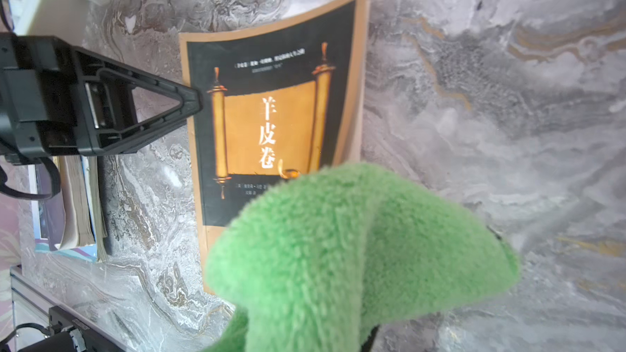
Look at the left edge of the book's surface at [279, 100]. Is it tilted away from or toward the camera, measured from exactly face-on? Away.
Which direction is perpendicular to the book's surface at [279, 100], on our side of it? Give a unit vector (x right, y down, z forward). (-0.27, 0.00, -0.96)
